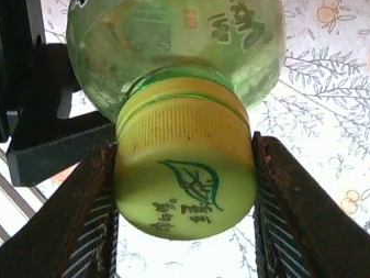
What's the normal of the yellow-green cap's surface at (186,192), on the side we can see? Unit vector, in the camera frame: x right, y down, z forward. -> [0.00, 0.60, -0.80]
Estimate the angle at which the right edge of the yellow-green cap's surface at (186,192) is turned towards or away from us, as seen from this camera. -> 0°
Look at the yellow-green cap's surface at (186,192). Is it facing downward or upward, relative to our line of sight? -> Down
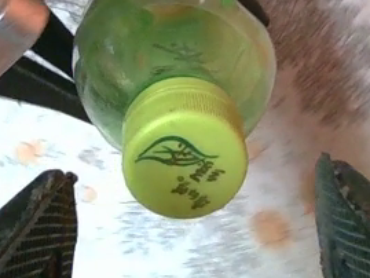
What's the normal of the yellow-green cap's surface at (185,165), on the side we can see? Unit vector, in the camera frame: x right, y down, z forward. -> [0.09, 0.50, -0.86]
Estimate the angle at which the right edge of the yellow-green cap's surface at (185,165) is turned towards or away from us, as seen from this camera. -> 6° away
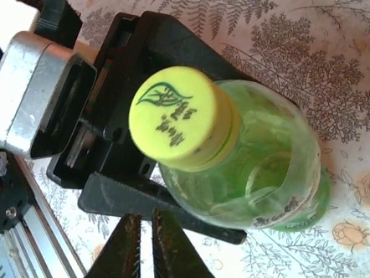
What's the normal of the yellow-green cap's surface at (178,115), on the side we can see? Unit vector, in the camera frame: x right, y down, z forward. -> [-0.34, -0.20, -0.92]
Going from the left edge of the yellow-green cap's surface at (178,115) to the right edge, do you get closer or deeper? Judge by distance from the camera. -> Closer
